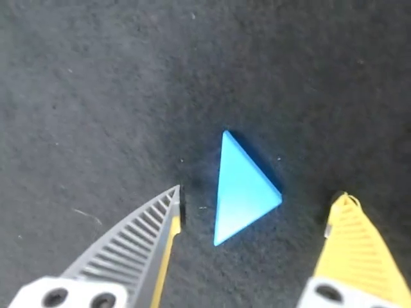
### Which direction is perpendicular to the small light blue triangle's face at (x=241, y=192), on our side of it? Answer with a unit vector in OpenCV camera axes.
[-0.23, 0.24, -0.94]

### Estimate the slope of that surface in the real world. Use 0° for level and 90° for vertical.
4 degrees.

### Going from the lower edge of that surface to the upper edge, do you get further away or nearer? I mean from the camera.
Nearer.

